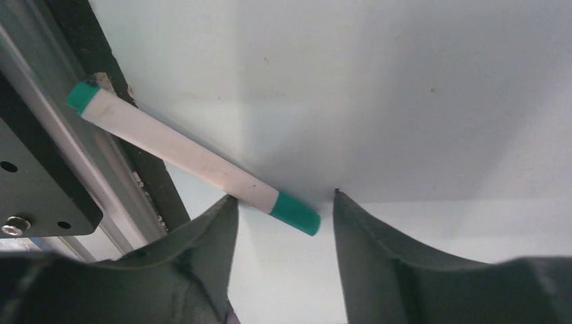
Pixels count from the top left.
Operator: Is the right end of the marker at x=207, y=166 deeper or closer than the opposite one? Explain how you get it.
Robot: Ends: right x=318, y=227; left x=71, y=91
Axis, left to right (right, down, forward): x=0.78, y=0.49, z=0.39
Result: deeper
